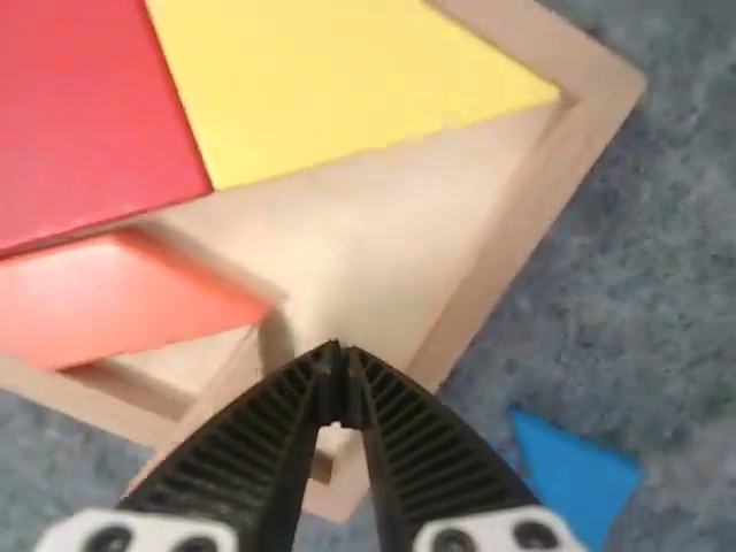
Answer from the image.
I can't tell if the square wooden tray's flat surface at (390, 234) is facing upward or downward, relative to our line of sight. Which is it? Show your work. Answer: Normal (right, down, forward): [-0.05, 0.35, -0.94]
Result: Down
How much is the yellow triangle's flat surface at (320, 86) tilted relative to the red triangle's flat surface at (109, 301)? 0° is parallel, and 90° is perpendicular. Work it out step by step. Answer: Normal (right, down, forward): [0.03, 0.29, -0.96]
Other normal: [0.00, 0.30, -0.95]
Result: 2 degrees
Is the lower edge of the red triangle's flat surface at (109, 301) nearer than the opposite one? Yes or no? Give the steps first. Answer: Normal (right, down, forward): [0.00, 0.30, -0.95]
Result: No
